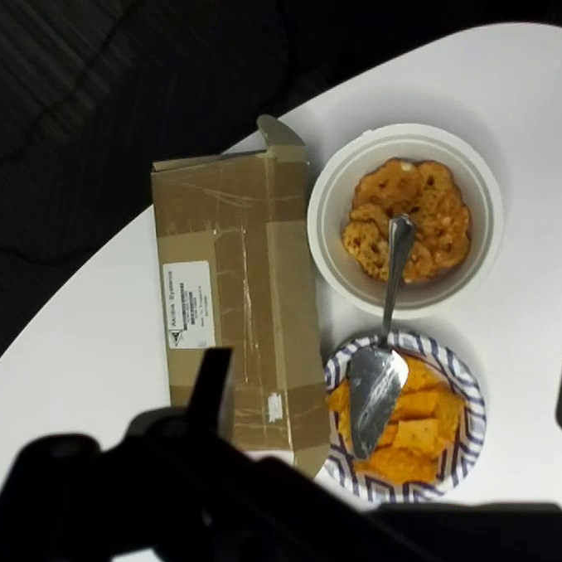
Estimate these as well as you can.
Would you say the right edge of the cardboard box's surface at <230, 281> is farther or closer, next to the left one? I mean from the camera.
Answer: closer
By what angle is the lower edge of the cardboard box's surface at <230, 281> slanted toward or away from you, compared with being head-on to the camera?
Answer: away by 3°
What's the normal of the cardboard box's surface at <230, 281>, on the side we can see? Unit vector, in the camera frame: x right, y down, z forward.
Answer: x=-0.47, y=0.05, z=-0.88
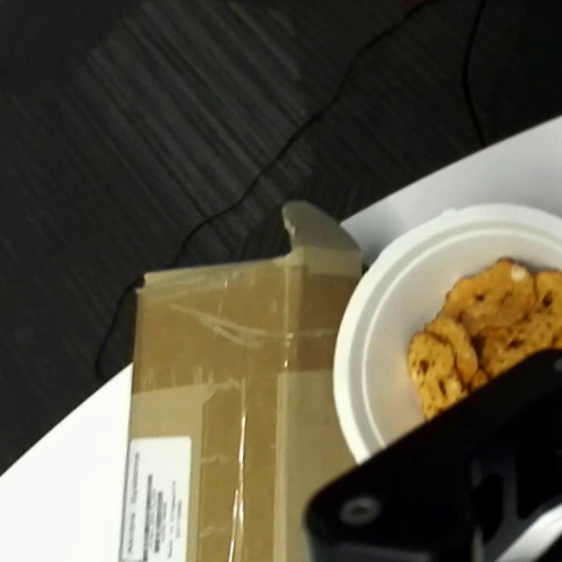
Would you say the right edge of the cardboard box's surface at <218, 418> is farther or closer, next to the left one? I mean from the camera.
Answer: closer
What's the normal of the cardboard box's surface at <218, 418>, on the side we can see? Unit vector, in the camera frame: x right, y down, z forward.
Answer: x=-0.74, y=-0.13, z=-0.66
